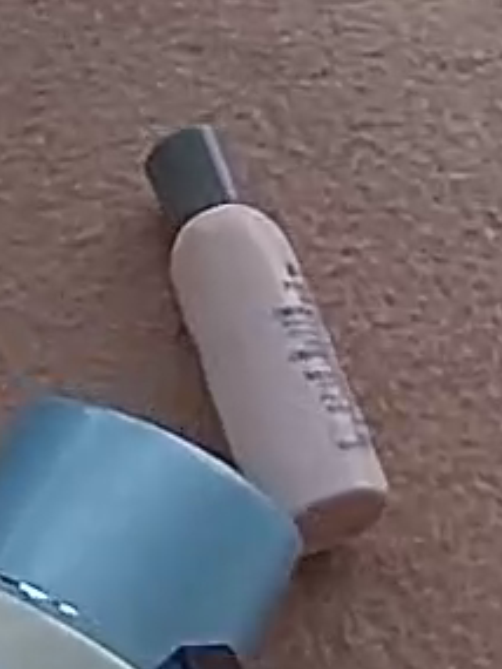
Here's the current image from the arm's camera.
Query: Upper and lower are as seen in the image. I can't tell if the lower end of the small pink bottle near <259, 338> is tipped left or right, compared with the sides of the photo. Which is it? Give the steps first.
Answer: Ends: lower <339, 546>; upper <172, 132>
Result: Right
